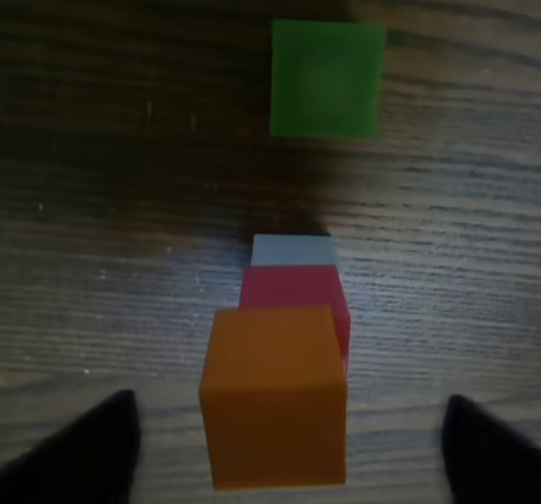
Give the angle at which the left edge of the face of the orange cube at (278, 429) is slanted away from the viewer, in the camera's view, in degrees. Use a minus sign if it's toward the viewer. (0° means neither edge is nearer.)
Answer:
-2
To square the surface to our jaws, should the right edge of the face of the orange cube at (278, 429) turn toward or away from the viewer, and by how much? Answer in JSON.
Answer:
{"turn": "toward", "degrees": 6}
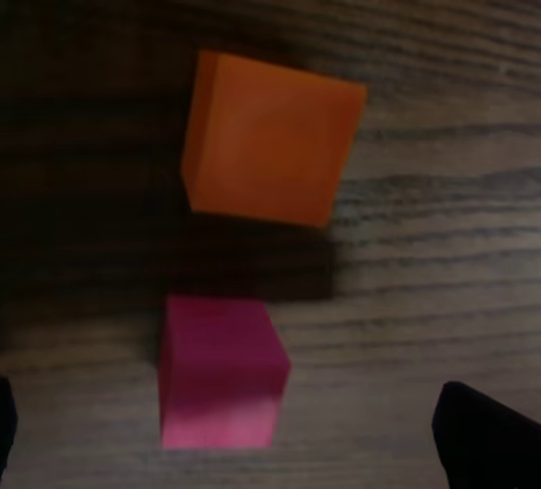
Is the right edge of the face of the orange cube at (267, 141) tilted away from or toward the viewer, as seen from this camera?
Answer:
away
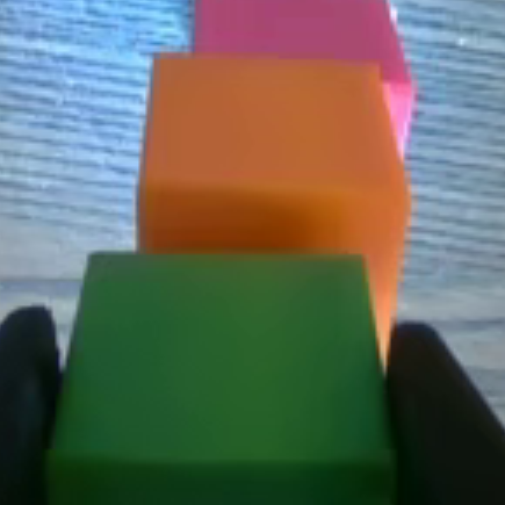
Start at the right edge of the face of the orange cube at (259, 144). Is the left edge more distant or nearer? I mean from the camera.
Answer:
nearer
